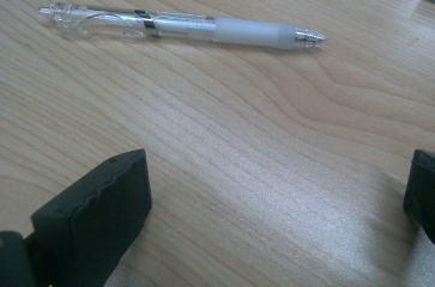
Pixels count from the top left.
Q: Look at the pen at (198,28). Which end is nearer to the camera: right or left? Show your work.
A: Ends: right (325,39); left (40,15)
Axis, left to right (right, down, forward): x=0.97, y=0.11, z=-0.21
Result: right
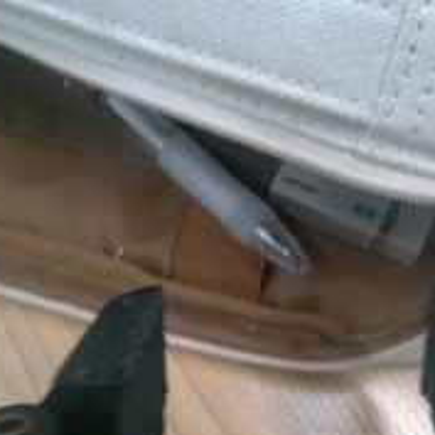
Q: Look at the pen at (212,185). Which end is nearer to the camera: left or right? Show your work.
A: Ends: right (307,272); left (109,90)
Axis, left to right (right, down, forward): x=0.65, y=0.61, z=-0.45
Result: right
